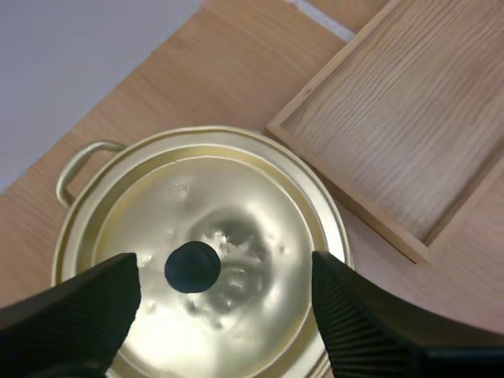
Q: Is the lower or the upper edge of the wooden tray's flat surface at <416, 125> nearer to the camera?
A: Lower.
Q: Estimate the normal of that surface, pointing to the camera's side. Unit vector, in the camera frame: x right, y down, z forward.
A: [-0.08, -0.23, -0.97]
